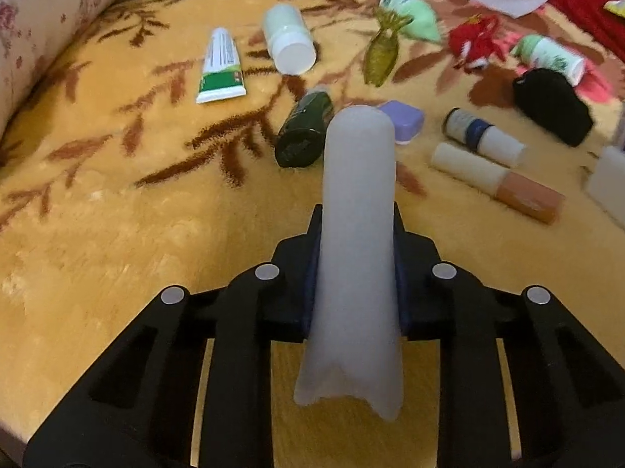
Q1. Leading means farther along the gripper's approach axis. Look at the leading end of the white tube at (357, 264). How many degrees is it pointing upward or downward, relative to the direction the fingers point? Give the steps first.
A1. Ends: upper (361, 105); lower (352, 419)
Axis, lower to upper (right, down, forward): x=0.10, y=-0.92, z=0.38
Fingers: x=0.12, y=-0.54, z=0.83
Result: 34° upward

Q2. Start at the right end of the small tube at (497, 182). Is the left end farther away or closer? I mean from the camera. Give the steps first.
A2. Ends: left (434, 151); right (559, 213)
Axis, right to left (right, down, forward): x=-0.63, y=-0.55, z=0.55
Result: Farther away

